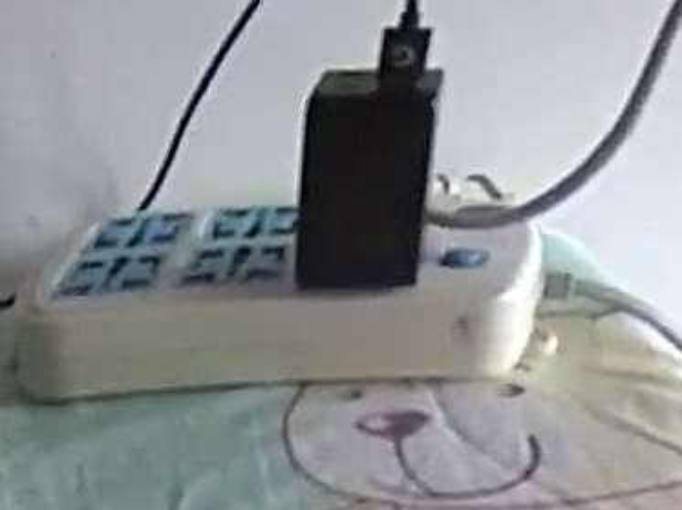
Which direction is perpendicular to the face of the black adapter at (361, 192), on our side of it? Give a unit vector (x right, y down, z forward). x=-0.11, y=0.38, z=-0.92
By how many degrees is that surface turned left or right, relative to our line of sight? 6 degrees left
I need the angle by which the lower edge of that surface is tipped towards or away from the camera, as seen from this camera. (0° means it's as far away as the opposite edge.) 20 degrees away from the camera
